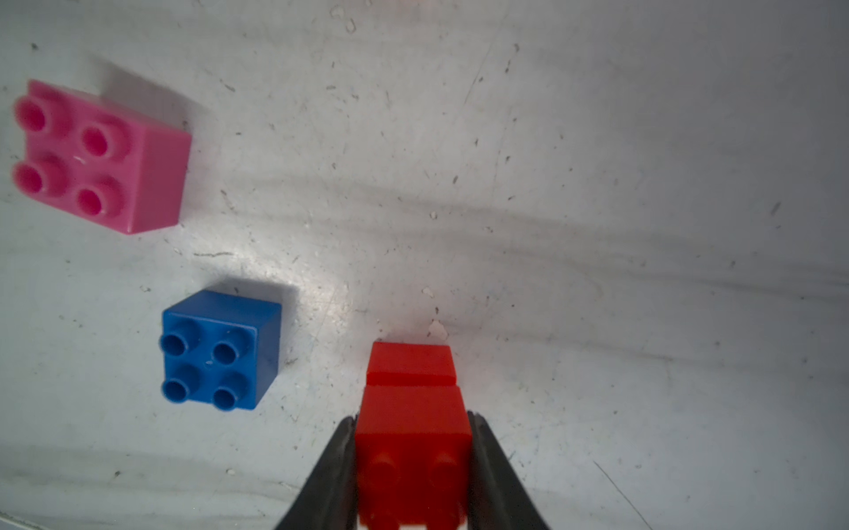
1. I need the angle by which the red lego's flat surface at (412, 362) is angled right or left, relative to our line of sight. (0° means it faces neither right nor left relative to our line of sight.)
5° right
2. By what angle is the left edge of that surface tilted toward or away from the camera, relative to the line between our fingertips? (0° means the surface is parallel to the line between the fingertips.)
3° toward
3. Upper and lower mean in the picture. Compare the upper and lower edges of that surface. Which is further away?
Upper
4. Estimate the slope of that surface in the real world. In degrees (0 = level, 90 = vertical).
89°
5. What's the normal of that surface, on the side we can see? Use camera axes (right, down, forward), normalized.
(0.06, -0.97, -0.25)
